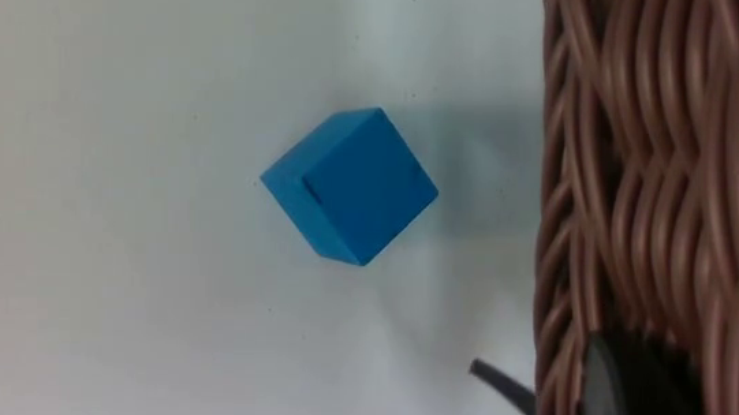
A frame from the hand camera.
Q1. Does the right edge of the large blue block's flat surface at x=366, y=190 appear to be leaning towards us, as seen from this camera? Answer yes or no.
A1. No

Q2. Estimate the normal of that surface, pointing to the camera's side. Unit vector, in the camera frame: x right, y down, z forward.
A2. (0.43, 0.04, -0.90)

